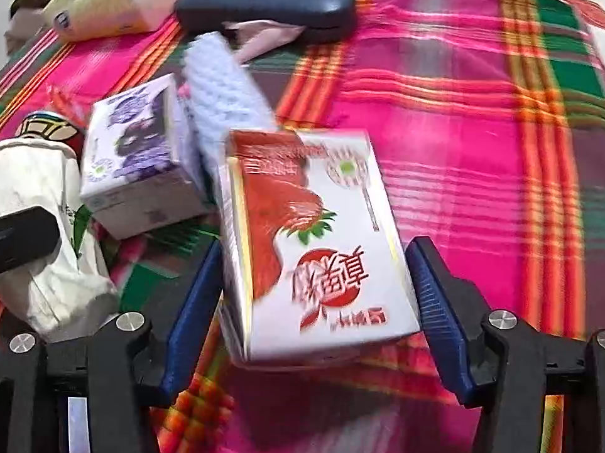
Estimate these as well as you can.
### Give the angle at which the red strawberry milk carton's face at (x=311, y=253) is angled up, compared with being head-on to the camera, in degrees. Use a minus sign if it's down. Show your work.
Normal (right, down, forward): (0.25, -0.49, -0.84)
Result: 26

